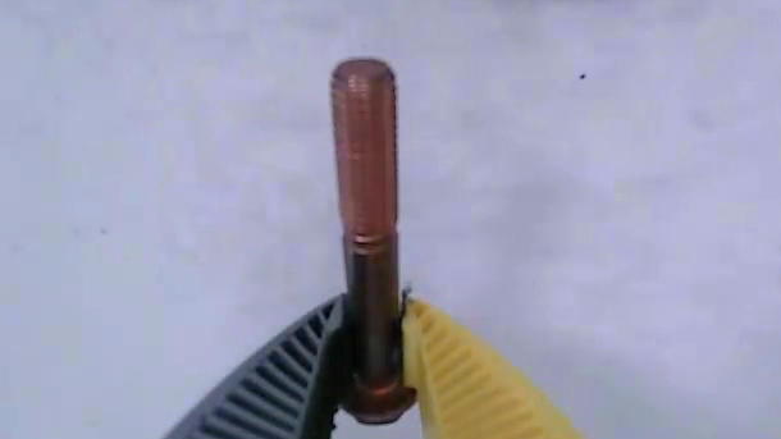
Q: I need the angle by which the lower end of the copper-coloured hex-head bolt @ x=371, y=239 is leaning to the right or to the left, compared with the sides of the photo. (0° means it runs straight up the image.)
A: right by 4 degrees
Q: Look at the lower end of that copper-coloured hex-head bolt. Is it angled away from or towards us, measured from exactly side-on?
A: away
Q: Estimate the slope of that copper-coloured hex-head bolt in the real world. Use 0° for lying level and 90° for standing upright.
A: 6 degrees
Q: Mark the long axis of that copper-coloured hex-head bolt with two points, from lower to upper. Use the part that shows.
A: x=384, y=422 and x=358, y=59
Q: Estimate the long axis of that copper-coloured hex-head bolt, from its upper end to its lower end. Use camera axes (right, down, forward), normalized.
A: (0.04, 0.86, 0.51)
